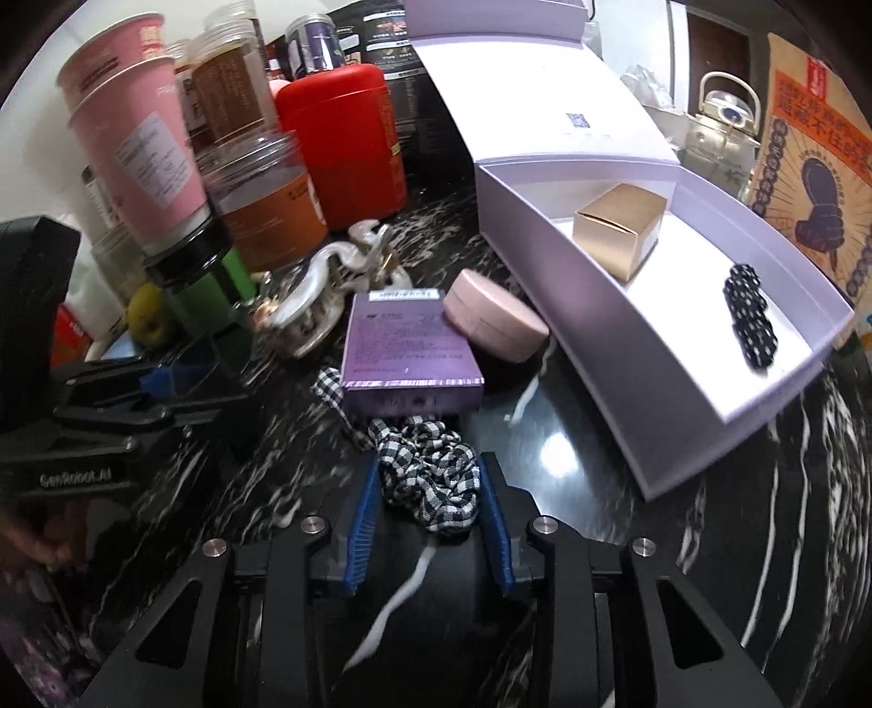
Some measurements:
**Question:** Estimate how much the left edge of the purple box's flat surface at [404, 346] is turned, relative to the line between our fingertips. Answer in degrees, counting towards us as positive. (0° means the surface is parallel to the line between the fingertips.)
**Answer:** -1

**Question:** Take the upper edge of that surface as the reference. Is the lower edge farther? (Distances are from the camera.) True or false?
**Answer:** false

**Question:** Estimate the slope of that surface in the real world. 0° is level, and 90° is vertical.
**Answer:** 14°

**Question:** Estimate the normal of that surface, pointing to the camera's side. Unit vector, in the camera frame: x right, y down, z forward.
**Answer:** (0.00, -0.79, -0.61)

